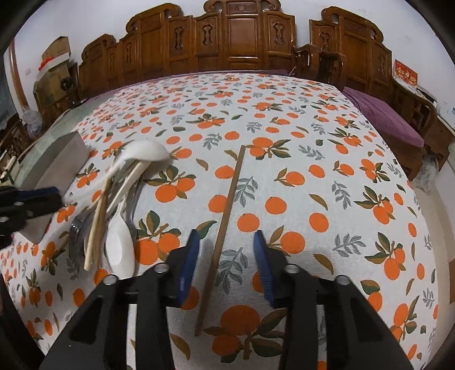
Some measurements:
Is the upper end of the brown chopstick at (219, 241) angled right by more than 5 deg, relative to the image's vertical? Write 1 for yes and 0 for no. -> 1
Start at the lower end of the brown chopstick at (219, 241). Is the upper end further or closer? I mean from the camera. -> Further
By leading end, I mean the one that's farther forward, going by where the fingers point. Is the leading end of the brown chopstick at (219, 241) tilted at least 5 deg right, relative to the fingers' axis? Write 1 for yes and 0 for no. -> 1
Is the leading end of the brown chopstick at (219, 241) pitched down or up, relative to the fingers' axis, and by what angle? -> 37 deg up
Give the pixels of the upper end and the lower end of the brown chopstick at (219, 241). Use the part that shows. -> (243, 145) and (195, 336)
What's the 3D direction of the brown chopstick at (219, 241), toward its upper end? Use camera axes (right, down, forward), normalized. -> (0.20, -0.74, 0.64)
